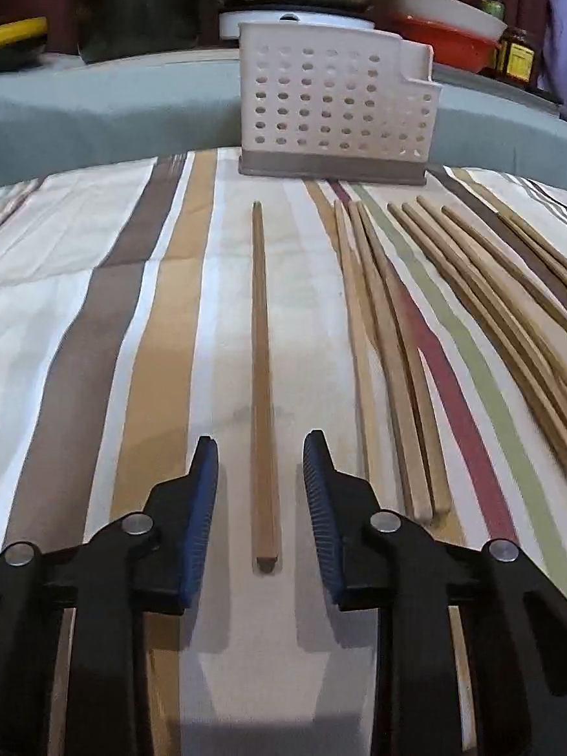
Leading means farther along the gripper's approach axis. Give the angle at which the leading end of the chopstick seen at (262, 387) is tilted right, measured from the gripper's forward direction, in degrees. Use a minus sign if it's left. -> -1
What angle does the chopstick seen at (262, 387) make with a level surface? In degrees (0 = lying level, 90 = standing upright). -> 0°
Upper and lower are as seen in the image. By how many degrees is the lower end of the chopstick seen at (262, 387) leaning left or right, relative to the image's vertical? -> right by 1°
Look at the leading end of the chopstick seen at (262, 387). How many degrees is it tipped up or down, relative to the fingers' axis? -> up by 28°
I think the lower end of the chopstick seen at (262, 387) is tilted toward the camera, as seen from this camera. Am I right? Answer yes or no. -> yes
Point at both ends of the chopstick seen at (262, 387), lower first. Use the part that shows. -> (266, 572) and (257, 201)
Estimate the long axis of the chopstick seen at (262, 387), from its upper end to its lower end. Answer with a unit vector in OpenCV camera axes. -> (0.06, 0.74, -0.67)
